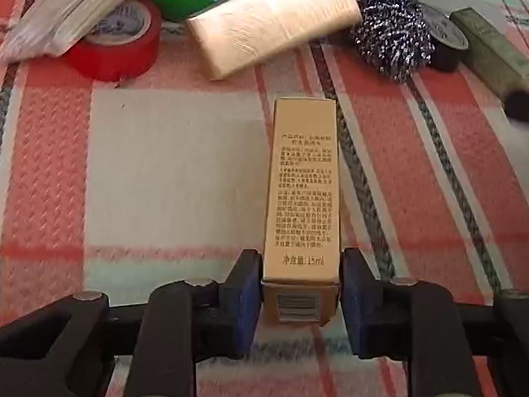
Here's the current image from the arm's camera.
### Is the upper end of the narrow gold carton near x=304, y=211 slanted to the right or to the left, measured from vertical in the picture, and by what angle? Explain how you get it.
Ends: upper x=309, y=96; lower x=299, y=324
Result: right by 3°

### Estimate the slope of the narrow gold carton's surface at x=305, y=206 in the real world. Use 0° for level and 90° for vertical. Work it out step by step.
Normal (right, down, forward): x=-0.05, y=-0.55, z=-0.83
Up: x=0.19, y=-0.51, z=-0.84
Result: 14°

